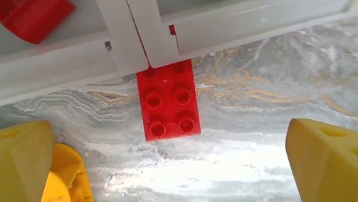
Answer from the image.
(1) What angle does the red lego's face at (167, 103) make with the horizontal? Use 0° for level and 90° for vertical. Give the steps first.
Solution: Normal (right, down, forward): (0.07, 0.31, -0.95)
Up: (0.08, 0.28, -0.96)
Result: 2°
